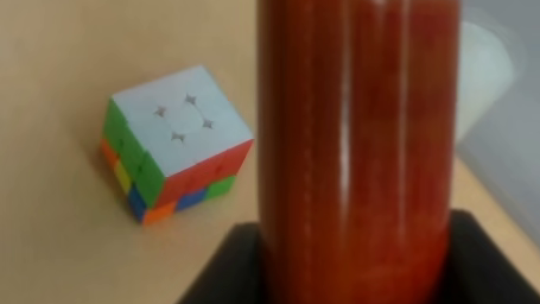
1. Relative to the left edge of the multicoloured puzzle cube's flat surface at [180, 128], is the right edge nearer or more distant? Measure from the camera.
more distant
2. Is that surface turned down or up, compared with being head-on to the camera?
up
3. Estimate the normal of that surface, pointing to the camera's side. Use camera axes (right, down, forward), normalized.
[0.25, -0.52, -0.82]
